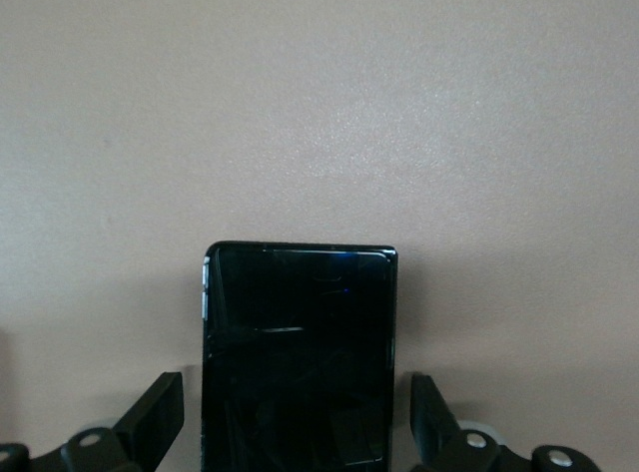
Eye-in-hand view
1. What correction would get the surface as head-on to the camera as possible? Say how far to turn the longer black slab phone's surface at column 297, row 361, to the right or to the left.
turn it 7 degrees right
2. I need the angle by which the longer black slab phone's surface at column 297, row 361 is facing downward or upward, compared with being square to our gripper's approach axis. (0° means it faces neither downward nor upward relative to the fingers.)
4 degrees up
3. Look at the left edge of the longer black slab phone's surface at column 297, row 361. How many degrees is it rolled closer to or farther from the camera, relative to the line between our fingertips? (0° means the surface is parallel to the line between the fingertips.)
3 degrees farther
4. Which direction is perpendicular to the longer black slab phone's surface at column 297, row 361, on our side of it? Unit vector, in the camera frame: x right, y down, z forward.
[-0.06, 0.02, -1.00]
